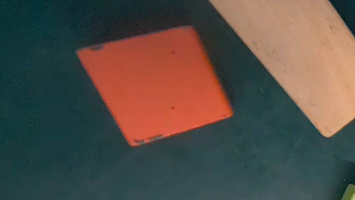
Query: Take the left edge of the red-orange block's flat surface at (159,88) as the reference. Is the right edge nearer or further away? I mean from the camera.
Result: nearer
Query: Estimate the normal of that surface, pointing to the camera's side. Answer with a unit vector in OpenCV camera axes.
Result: [-0.17, 0.15, -0.97]
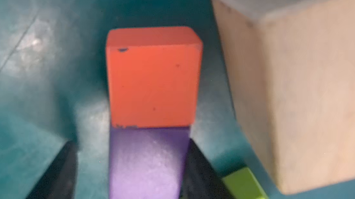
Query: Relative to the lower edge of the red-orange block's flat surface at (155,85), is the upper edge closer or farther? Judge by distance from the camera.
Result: closer
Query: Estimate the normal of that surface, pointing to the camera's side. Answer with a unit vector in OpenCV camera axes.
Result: [0.15, 0.60, -0.79]
